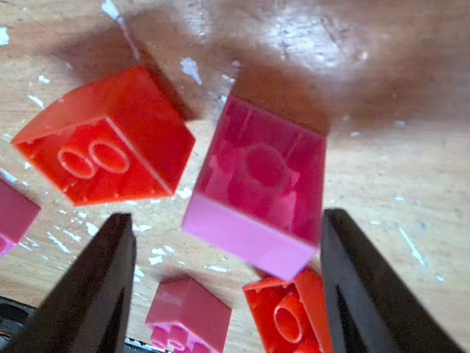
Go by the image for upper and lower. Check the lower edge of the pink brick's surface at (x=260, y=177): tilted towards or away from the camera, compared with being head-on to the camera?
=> Towards.
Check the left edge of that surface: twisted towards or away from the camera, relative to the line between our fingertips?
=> Towards.
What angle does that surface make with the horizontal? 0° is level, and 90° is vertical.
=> 90 degrees.
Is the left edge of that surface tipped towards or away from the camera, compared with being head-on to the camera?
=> Towards.
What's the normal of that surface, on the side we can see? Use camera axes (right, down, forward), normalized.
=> (0.22, -0.50, -0.84)
